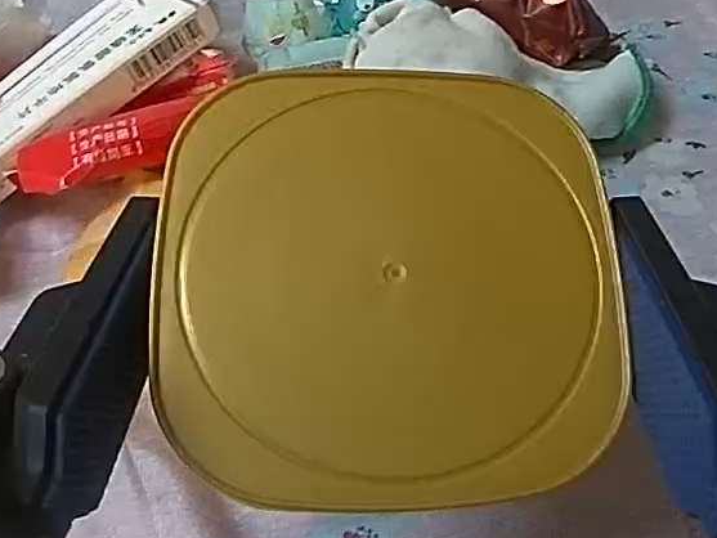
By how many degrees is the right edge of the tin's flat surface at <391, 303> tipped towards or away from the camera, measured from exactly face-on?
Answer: Away by 6 degrees.
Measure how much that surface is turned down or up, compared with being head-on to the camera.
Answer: Up by 15 degrees.
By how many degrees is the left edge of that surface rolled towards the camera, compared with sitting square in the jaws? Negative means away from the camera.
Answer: 4
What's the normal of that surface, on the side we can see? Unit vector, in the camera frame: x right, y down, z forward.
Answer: [0.06, -0.30, -0.95]
